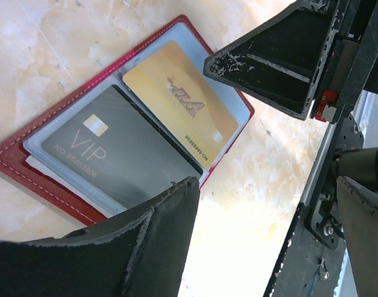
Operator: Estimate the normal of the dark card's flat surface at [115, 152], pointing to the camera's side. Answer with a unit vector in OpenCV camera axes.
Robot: x=0.55, y=-0.13, z=-0.83
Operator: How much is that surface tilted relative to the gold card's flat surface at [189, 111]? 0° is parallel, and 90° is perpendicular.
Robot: 1 deg
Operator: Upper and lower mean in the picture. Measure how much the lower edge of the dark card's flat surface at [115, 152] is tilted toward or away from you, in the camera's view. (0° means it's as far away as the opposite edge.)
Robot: 7 deg toward
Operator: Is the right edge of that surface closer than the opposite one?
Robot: no
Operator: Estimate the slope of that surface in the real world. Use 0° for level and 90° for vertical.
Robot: 2 deg
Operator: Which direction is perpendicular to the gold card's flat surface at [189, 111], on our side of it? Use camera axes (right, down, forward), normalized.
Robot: x=0.56, y=-0.12, z=-0.82
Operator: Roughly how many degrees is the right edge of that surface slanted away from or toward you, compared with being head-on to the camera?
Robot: 36 deg away
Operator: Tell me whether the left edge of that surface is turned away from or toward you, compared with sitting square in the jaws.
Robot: toward
